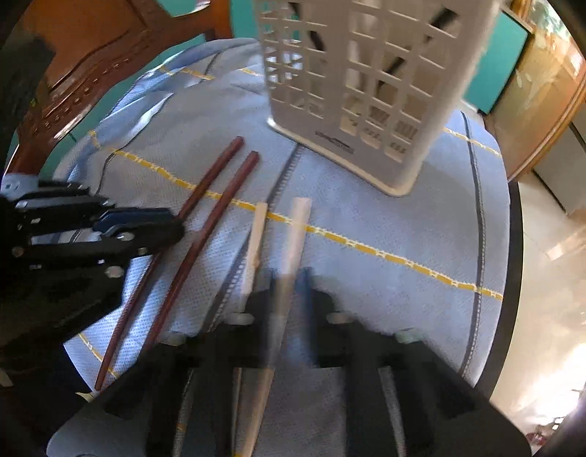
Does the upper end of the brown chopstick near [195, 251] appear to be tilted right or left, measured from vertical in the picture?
right
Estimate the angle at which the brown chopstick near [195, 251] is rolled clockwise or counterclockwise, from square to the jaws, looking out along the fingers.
30 deg clockwise
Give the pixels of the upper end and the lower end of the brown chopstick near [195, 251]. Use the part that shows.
[257, 152] and [145, 354]
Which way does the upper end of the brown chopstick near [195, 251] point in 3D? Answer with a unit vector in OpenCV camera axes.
(0.40, -0.84, 0.37)
